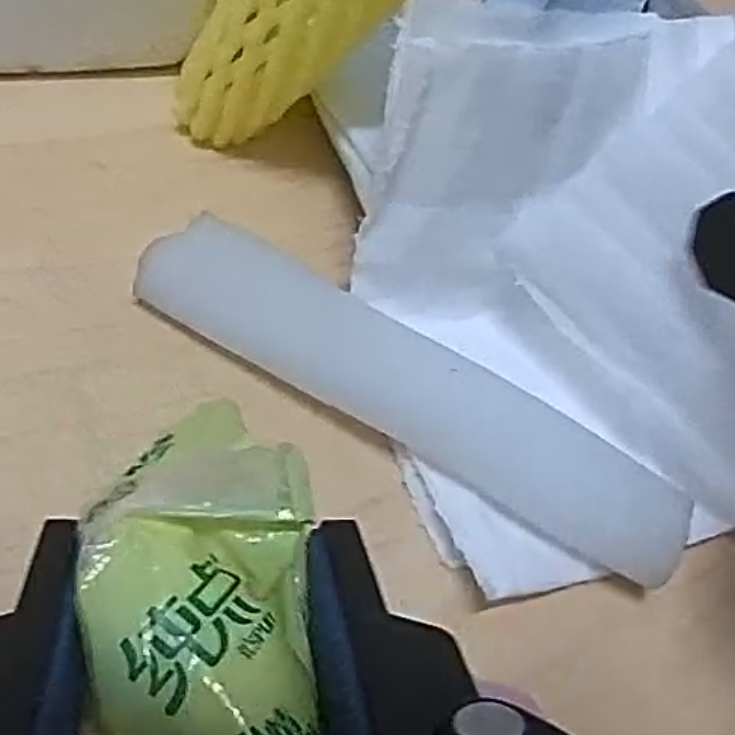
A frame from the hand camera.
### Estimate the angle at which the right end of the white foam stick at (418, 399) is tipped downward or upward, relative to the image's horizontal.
downward by 31°

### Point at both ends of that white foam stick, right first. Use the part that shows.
(683, 558) and (149, 240)

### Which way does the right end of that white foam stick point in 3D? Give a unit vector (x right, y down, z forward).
[0.86, 0.51, -0.01]

